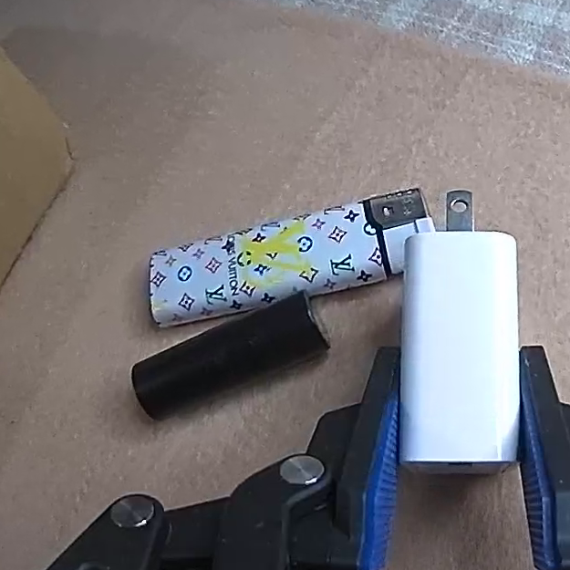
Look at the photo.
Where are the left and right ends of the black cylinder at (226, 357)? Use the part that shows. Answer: (135, 395) and (318, 318)
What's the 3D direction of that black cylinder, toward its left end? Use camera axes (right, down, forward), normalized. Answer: x=-0.91, y=0.39, z=0.13
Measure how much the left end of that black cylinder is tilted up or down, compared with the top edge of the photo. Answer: 23° down
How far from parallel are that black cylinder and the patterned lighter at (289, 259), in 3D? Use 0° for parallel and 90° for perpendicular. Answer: 11°
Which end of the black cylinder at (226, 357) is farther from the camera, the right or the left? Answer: Left
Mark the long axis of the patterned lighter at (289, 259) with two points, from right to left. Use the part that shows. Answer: (432, 222) and (147, 297)
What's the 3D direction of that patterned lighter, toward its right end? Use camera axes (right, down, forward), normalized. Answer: x=0.94, y=-0.24, z=-0.24
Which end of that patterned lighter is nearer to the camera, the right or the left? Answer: Right
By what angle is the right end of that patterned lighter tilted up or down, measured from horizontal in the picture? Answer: 15° up
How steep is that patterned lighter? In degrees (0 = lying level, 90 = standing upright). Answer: 0°
